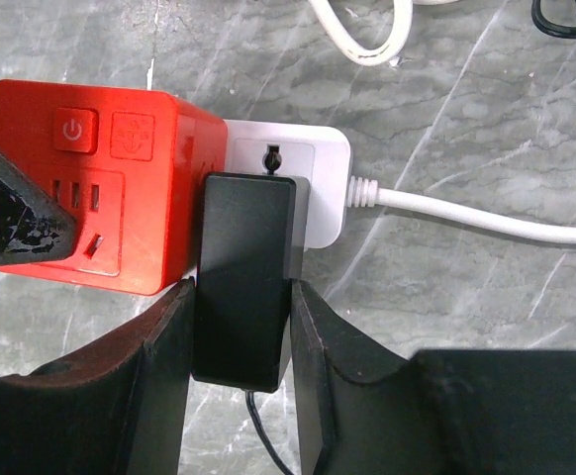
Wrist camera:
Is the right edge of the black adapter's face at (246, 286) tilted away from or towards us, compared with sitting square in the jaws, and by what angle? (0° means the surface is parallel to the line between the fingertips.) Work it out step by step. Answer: Normal (right, down, forward): (-0.05, 0.06, -1.00)
Line between the fingertips: (1.00, 0.00, 0.05)
Result: Towards us by 6 deg
